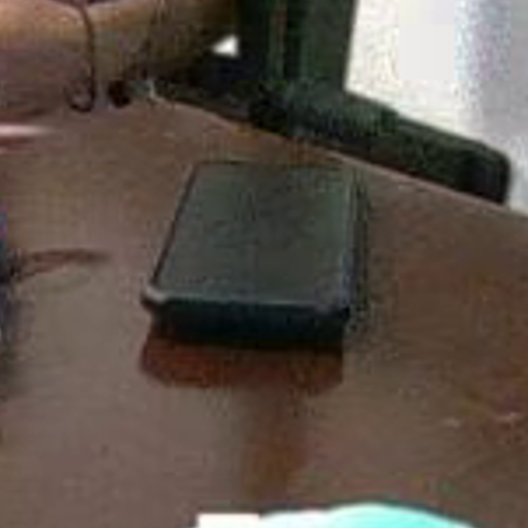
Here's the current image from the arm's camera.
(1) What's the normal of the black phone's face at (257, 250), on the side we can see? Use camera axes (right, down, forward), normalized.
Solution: [0.05, -0.92, -0.38]
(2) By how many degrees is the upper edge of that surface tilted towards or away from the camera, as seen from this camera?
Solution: away by 68°
